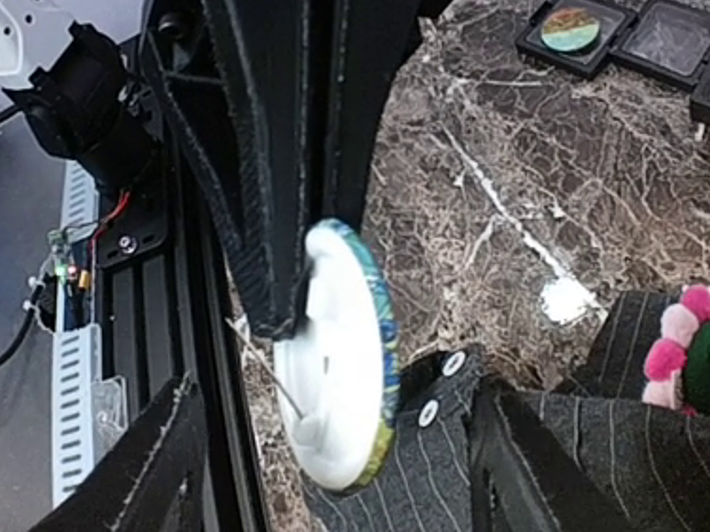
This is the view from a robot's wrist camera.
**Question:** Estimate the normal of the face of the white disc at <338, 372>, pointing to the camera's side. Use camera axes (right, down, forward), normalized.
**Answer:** (-0.85, 0.02, -0.52)

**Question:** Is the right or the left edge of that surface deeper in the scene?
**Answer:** left

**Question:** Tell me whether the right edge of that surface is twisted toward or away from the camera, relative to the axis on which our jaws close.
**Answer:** toward

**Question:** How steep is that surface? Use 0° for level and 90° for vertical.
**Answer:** 44 deg

